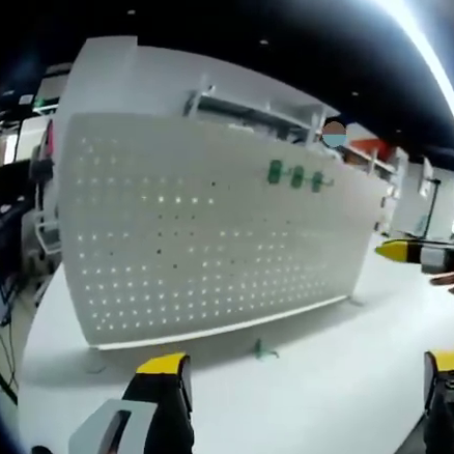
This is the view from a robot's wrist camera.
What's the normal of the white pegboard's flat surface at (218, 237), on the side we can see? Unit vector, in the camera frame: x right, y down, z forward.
[0.36, 0.28, -0.89]
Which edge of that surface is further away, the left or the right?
right
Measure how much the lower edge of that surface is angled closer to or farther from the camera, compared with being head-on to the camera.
farther by 20 deg
